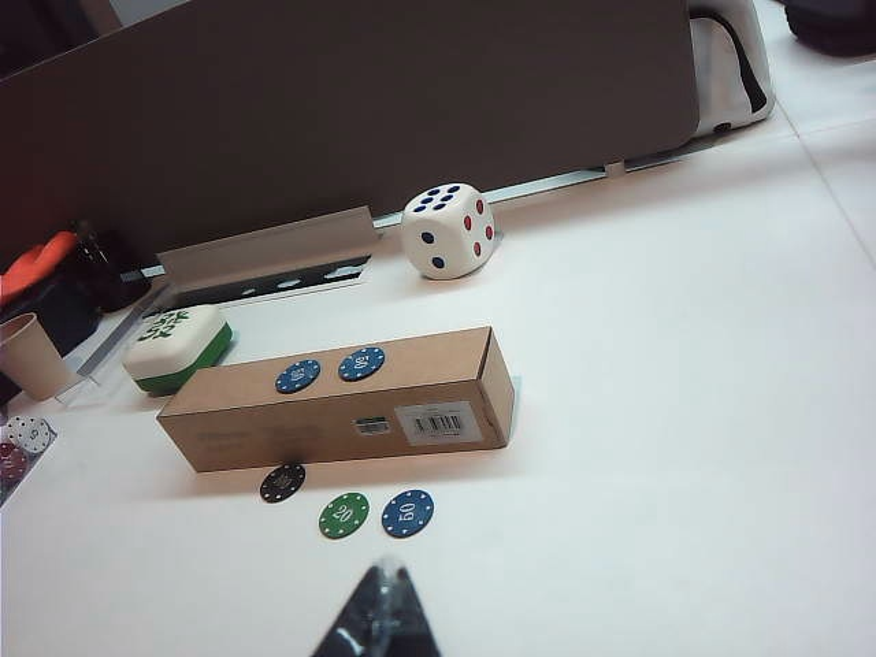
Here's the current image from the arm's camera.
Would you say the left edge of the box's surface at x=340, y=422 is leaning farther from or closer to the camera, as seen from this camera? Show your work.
Normal (right, down, forward): (-0.23, 0.56, -0.79)
Result: farther
